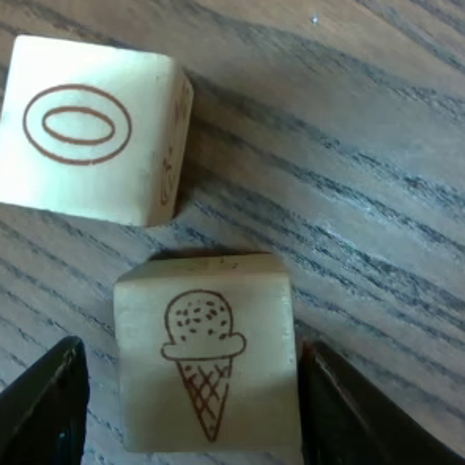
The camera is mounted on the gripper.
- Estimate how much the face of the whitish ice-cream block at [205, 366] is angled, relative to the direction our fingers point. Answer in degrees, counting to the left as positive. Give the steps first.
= Normal (right, down, forward): x=-0.01, y=0.04, z=-1.00
Fingers: x=-0.07, y=-0.51, z=0.86
Result: 6
